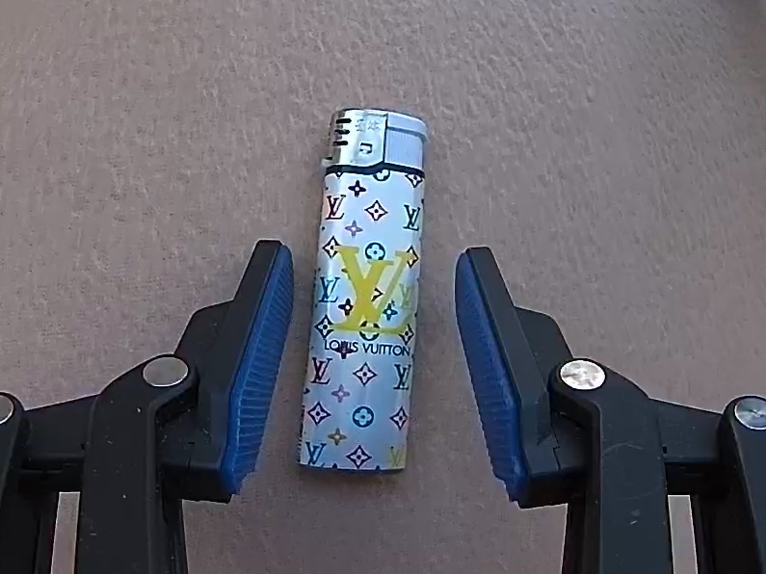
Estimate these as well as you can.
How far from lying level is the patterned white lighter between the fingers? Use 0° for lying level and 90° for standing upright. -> 1 degree
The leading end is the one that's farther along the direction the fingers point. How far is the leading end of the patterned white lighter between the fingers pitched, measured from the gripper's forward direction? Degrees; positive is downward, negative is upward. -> -50
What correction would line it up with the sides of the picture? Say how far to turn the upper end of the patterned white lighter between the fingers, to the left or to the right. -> turn it 4 degrees to the left
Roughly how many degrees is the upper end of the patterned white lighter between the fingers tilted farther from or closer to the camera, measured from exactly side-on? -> 7 degrees farther from the camera
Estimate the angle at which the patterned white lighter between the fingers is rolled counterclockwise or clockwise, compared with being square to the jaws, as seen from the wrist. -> 5 degrees clockwise
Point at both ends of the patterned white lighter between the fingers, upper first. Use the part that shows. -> (x=380, y=110) and (x=352, y=471)
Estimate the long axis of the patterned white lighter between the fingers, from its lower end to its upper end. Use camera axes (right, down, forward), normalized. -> [0.07, -0.99, 0.12]
